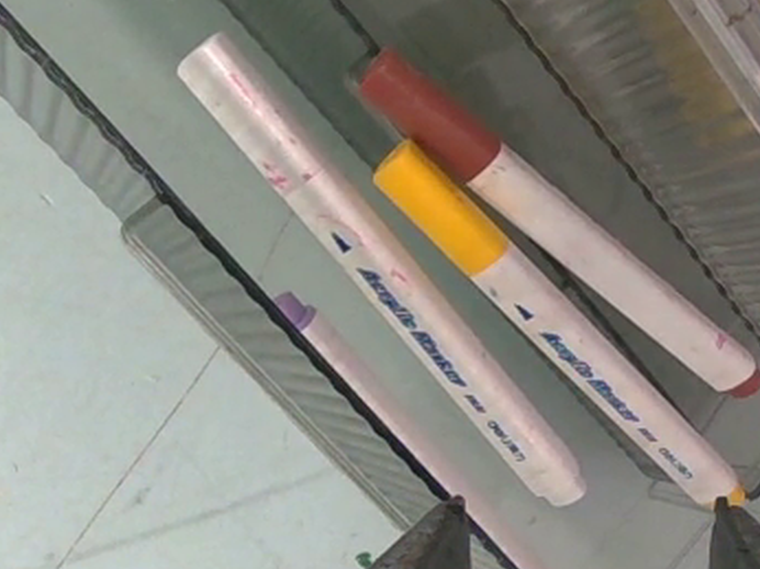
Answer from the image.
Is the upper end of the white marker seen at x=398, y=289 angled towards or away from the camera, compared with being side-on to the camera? towards
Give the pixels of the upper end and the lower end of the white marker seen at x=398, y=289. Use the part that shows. x=196, y=50 and x=576, y=501
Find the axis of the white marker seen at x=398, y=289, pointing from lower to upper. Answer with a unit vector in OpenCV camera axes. [-0.63, -0.76, -0.17]
